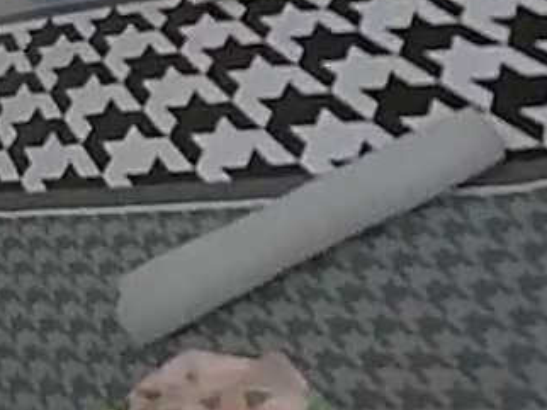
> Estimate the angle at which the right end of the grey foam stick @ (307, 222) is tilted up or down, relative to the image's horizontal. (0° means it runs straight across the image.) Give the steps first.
Ends: right (497, 126); left (119, 320)
Result: up by 27°
